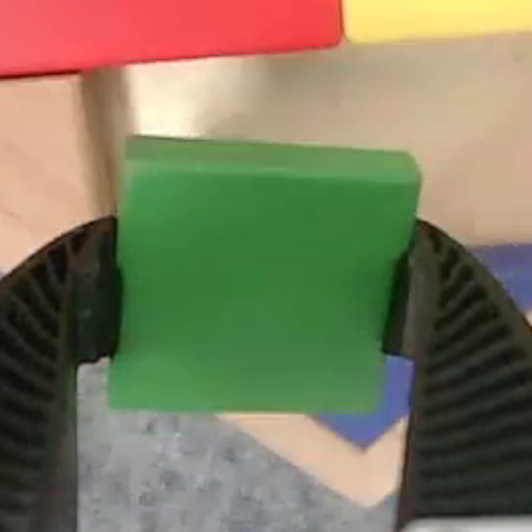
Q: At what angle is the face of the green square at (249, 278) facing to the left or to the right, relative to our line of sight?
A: right by 3 degrees
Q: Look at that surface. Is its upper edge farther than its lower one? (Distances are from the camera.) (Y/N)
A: N
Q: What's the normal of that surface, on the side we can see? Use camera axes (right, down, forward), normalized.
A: [0.06, 0.54, -0.84]
